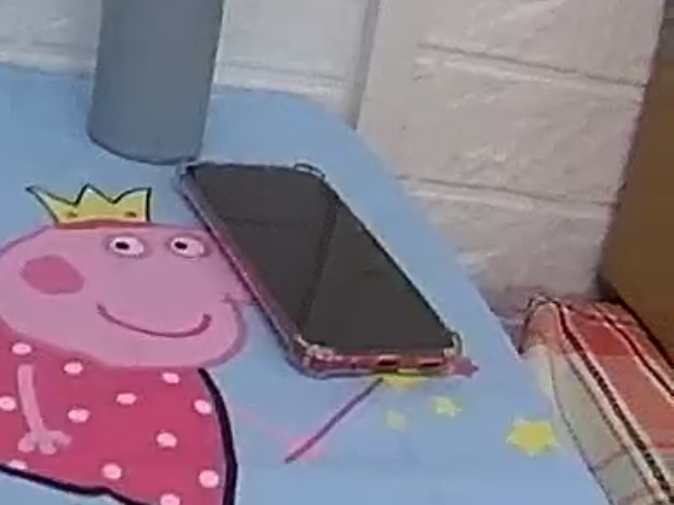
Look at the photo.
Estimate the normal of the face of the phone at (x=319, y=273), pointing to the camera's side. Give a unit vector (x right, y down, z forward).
(0.25, -0.87, -0.42)

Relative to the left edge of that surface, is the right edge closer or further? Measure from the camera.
Further

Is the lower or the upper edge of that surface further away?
Upper

